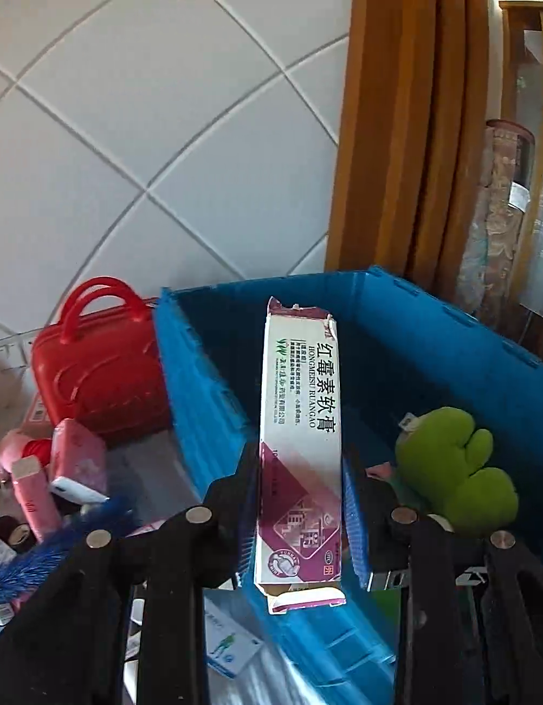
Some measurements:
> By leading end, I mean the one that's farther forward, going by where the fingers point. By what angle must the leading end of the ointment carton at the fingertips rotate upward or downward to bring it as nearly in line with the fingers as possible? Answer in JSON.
{"turn": "down", "degrees": 51}
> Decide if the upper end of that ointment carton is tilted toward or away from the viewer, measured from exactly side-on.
Away.
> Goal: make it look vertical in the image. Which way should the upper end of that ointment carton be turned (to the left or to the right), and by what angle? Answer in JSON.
{"turn": "left", "degrees": 1}
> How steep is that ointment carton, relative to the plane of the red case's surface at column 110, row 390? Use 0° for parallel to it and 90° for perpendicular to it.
41°.
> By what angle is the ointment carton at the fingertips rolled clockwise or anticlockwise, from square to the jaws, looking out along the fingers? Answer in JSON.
{"direction": "clockwise", "degrees": 1}
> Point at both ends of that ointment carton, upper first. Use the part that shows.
column 303, row 298 and column 297, row 615
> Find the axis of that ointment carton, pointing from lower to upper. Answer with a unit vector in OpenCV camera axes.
[0.05, -0.90, 0.43]
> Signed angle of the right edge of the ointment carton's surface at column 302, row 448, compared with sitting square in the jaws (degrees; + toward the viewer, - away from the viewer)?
-8
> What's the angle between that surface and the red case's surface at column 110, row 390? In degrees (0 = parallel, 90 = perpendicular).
59°.
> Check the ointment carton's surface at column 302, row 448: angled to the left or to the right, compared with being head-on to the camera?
Right.
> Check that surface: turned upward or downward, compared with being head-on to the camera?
Up.
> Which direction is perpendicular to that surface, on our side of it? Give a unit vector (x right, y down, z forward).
[0.08, -0.43, -0.90]
